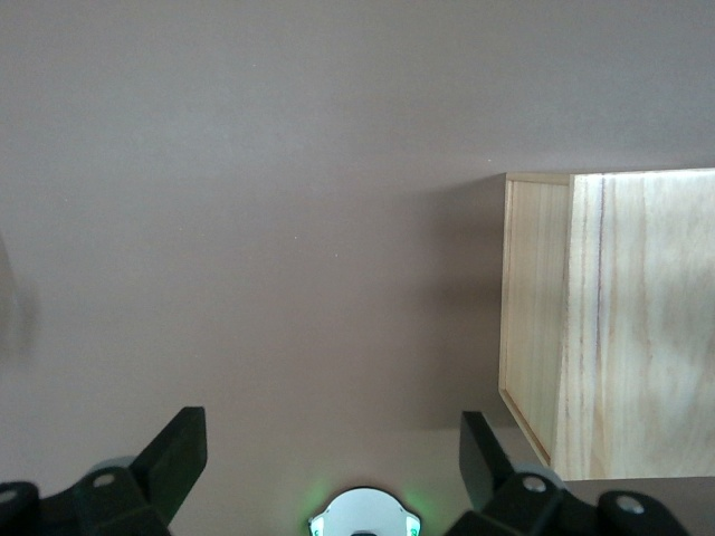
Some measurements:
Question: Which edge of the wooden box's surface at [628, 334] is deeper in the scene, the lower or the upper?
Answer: the lower edge

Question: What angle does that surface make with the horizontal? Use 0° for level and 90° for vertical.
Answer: 0°

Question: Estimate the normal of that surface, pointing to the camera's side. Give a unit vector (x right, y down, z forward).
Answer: (-0.02, 0.22, -0.98)

